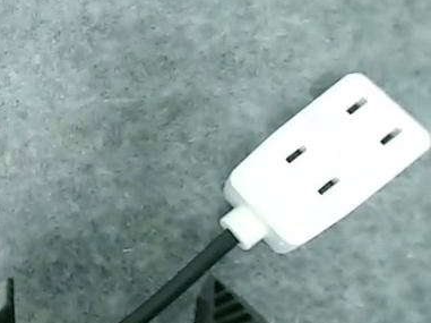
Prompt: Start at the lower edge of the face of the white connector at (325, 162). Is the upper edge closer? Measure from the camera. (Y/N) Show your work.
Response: Normal (right, down, forward): [0.06, -0.31, -0.95]
Result: N

